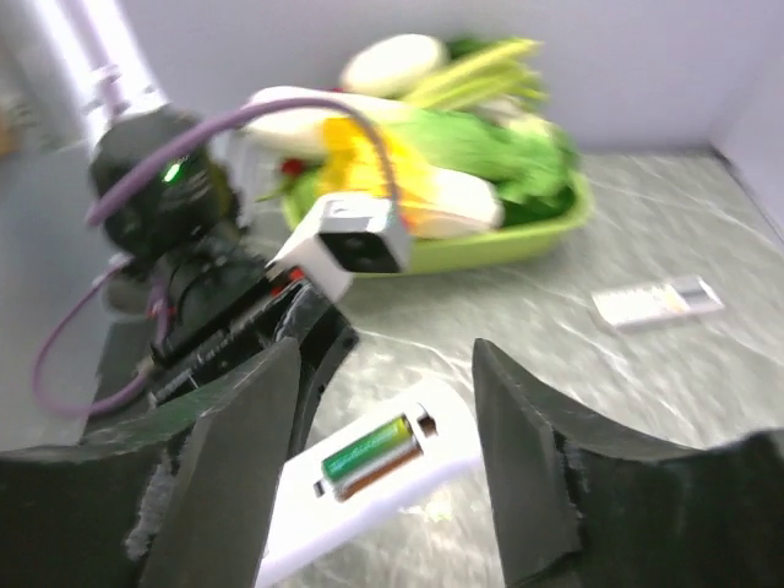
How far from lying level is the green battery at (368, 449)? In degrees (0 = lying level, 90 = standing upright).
20 degrees

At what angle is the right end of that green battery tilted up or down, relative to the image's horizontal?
28 degrees up

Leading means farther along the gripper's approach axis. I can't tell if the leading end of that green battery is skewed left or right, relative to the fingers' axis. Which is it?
right

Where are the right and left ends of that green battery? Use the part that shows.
(410, 426) and (324, 473)

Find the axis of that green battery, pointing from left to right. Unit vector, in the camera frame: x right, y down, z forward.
(0.88, -0.48, -0.02)

